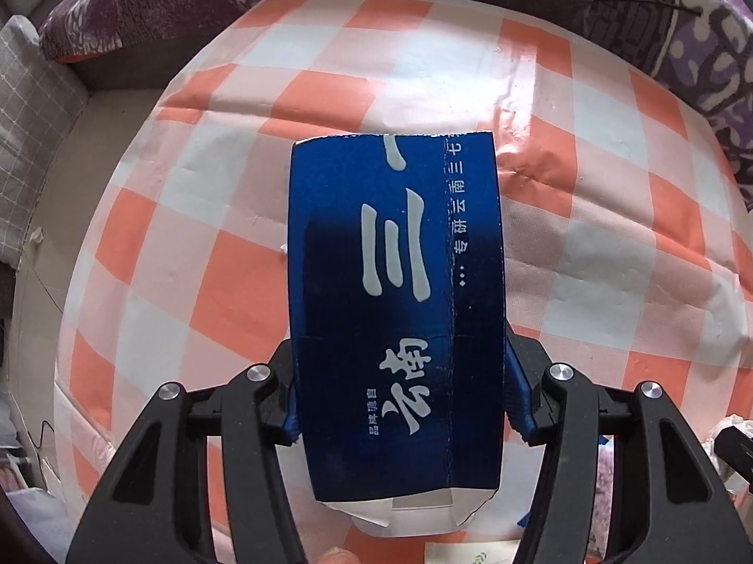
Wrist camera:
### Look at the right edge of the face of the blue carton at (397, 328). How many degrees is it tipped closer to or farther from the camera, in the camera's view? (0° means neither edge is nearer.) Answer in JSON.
{"direction": "farther", "degrees": 6}

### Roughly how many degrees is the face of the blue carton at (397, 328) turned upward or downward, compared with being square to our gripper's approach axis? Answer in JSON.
{"direction": "up", "degrees": 23}

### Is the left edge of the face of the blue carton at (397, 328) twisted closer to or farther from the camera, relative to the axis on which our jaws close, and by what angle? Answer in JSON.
{"direction": "closer", "degrees": 7}

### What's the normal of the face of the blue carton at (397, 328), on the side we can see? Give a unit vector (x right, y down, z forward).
x=0.03, y=0.02, z=-1.00

